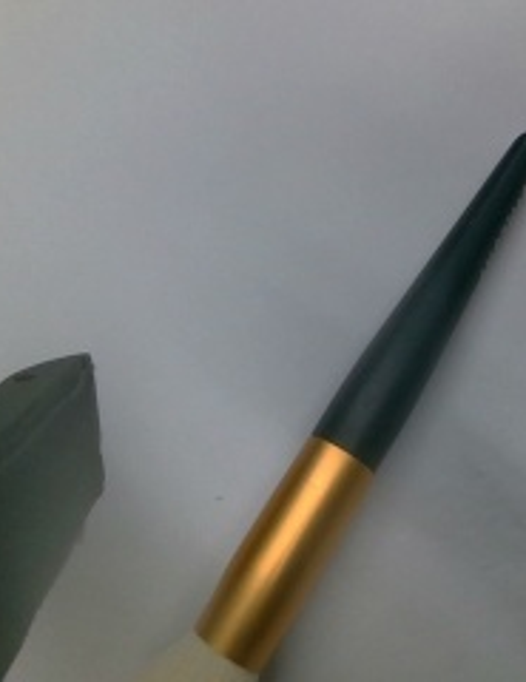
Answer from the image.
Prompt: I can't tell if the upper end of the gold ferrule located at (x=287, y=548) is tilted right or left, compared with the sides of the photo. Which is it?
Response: Right

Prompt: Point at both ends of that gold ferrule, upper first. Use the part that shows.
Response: (x=342, y=451) and (x=226, y=656)

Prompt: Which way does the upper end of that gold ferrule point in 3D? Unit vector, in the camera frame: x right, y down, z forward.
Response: [0.52, -0.80, 0.30]

